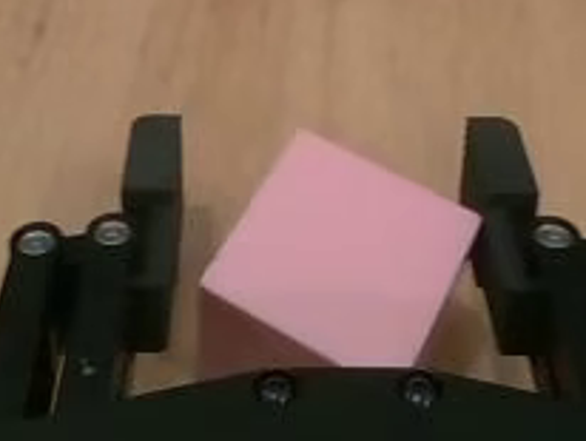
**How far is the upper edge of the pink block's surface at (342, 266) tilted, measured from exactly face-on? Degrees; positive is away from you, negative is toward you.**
28

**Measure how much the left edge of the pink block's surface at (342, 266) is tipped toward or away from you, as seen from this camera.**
4 degrees toward me

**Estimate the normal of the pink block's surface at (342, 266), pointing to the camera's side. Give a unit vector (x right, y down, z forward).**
(0.03, -0.51, -0.86)

